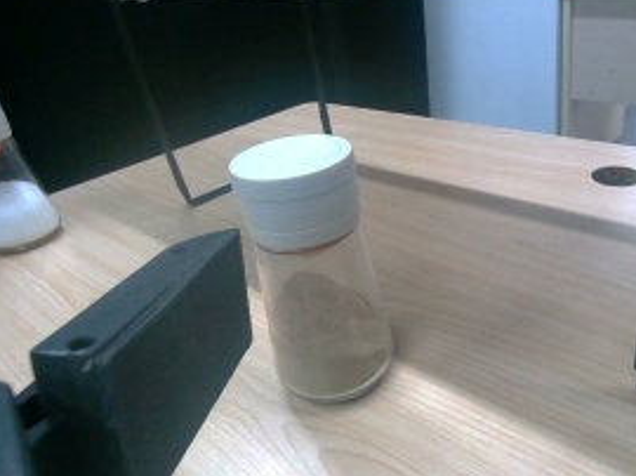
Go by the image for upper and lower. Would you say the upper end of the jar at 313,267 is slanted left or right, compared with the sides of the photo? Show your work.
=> Ends: upper 286,137; lower 340,401
Result: Left.
